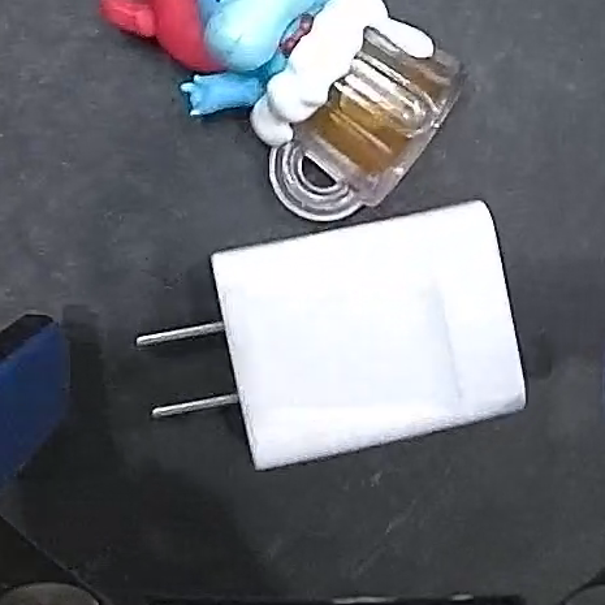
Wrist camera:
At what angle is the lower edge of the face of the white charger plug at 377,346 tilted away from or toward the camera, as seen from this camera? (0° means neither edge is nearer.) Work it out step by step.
Normal (right, down, forward): [0.05, 0.05, -1.00]
Result: 5° away from the camera
